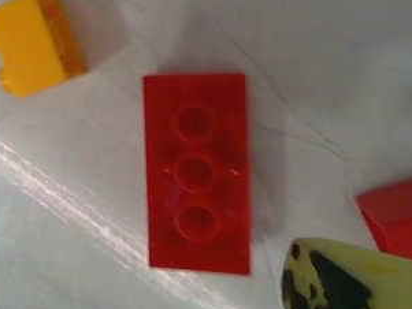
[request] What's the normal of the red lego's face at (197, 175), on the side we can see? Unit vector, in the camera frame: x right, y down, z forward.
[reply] (0.04, 0.20, -0.98)
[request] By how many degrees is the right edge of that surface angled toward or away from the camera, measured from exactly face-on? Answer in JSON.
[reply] {"direction": "away", "degrees": 2}
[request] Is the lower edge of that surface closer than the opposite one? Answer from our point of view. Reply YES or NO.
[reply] NO
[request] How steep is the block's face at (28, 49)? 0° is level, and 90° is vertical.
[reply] 1°.
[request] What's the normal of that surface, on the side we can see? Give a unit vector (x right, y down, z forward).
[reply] (-0.02, 0.21, -0.98)
